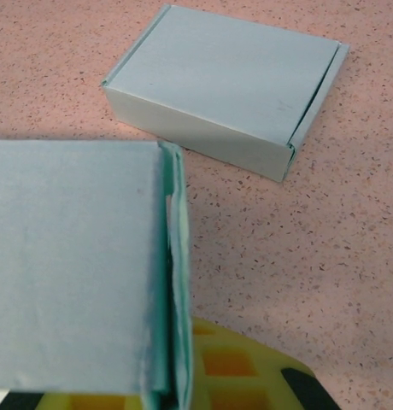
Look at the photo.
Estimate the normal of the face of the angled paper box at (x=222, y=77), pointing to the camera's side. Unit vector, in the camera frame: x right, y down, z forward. [-0.08, -0.44, -0.90]
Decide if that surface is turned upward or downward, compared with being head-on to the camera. Up.
